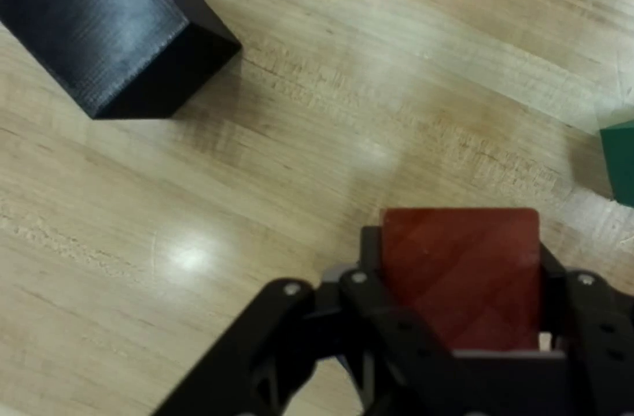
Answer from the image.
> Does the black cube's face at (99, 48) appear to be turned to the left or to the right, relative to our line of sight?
to the left
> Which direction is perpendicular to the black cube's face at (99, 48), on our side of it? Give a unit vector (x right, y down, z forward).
(-0.17, 0.24, -0.96)
